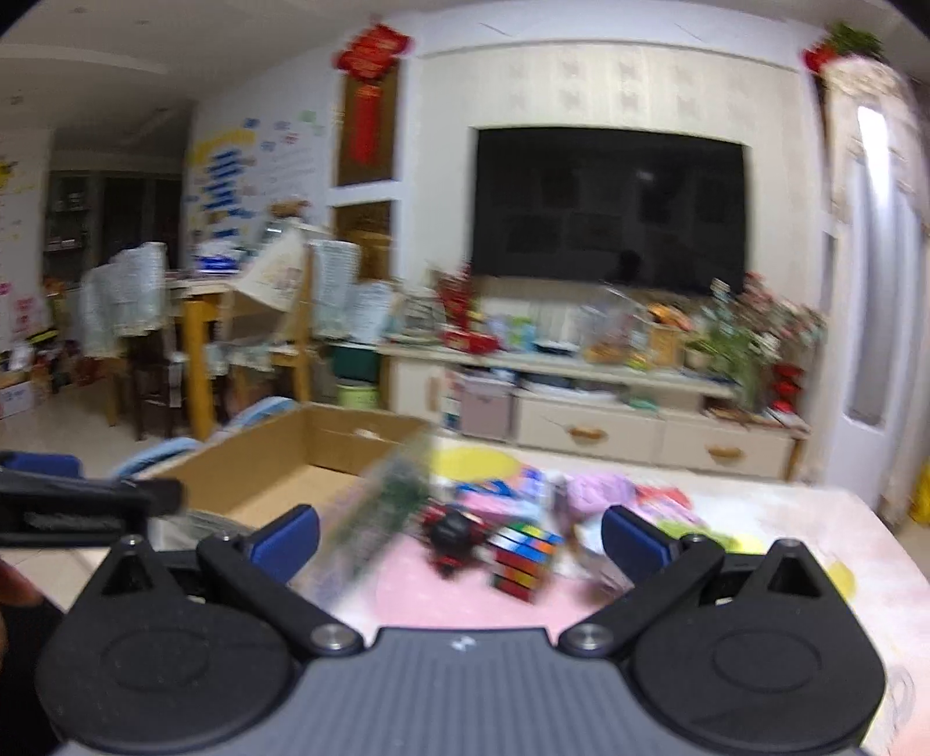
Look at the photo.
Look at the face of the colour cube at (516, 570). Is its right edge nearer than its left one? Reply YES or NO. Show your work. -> Normal (right, down, forward): [-0.50, 0.03, -0.86]
Result: YES
